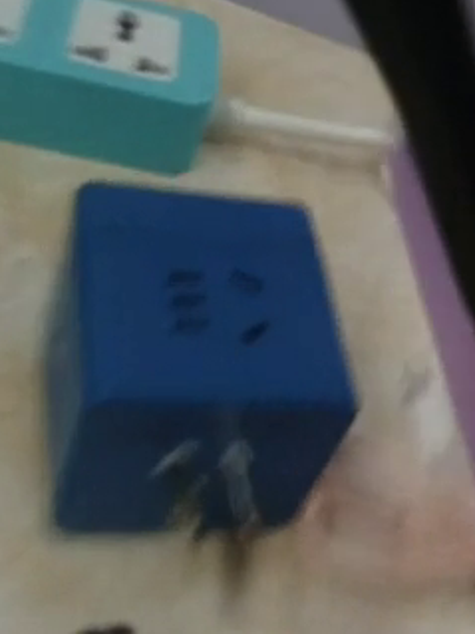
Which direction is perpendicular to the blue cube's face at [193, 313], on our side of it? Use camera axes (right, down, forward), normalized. (0.26, -0.60, -0.75)
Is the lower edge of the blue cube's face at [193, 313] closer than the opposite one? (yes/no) Yes
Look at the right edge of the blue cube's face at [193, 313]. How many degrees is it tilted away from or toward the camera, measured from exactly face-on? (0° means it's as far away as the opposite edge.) Away by 17°
